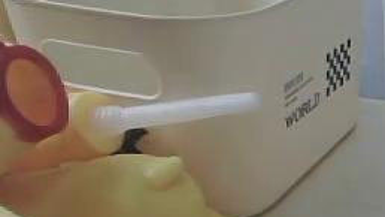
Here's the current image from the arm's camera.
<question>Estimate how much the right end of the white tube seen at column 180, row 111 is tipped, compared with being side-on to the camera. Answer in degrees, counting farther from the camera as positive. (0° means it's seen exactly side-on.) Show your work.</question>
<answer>Ends: right column 260, row 100; left column 94, row 122
Axis, left to right (right, down, forward): [0.92, -0.16, -0.37]
Result: -23</answer>
